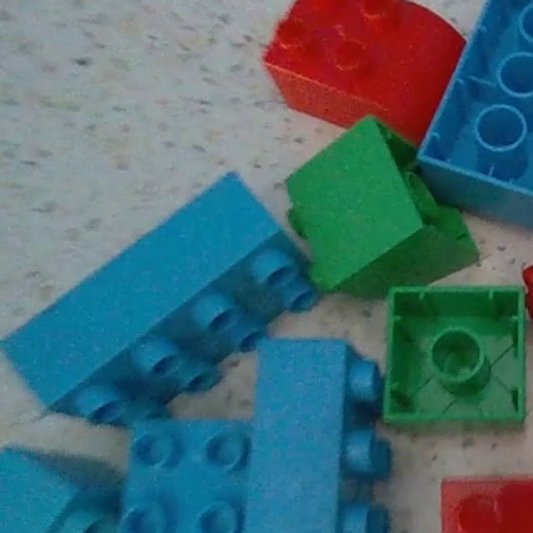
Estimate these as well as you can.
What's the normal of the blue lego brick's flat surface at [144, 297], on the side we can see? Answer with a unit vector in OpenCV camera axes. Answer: (-0.36, -0.37, -0.86)
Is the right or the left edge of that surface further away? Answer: Left.
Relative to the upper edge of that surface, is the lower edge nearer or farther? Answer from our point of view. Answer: Nearer.
